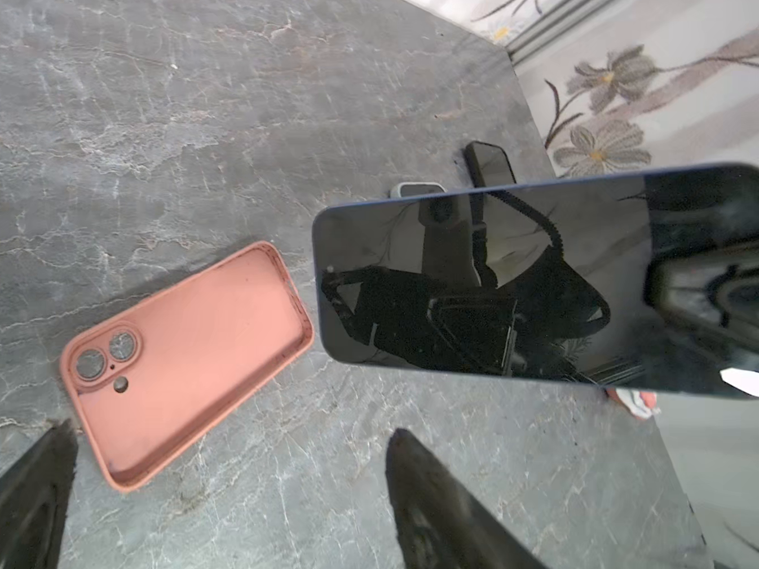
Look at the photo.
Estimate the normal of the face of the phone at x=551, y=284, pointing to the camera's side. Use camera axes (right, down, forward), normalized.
[-0.11, 0.17, -0.98]
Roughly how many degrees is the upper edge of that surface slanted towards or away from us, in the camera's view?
9 degrees towards
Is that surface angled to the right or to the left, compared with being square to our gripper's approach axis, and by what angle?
31 degrees left
